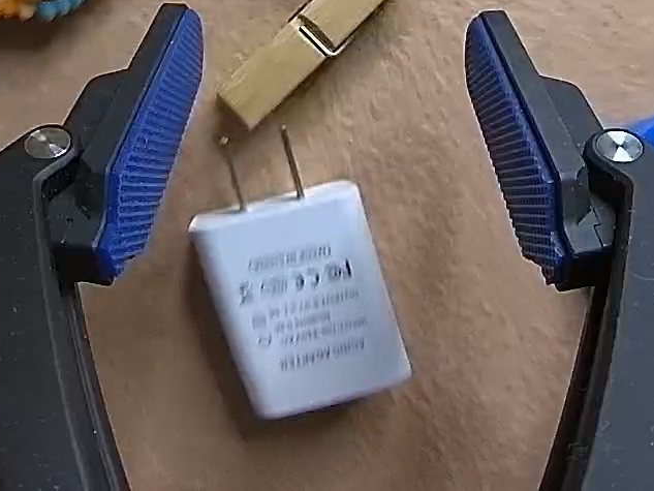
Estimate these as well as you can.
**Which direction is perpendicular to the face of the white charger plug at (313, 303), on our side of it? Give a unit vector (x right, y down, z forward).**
x=0.15, y=0.15, z=-0.98

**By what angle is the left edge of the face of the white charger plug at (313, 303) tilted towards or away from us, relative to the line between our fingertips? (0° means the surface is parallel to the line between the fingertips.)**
Towards by 8 deg.

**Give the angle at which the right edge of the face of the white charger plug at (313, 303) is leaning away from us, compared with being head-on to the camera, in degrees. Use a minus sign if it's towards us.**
7

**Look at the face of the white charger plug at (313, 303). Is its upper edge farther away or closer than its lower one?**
Closer.

